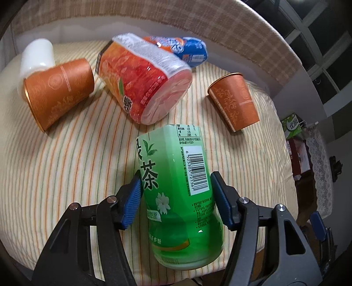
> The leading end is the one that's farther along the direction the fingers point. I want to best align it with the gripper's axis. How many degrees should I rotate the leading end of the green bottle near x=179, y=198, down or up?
Turn it 59° down
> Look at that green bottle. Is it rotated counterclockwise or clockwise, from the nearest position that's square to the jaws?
Counterclockwise
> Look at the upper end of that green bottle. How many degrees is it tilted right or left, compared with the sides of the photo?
11° left
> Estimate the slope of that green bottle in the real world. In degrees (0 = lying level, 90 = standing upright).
5°
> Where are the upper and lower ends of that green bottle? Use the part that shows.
x=166, y=125 and x=193, y=269
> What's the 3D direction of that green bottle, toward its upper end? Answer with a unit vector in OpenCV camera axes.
[-0.17, -0.96, 0.24]
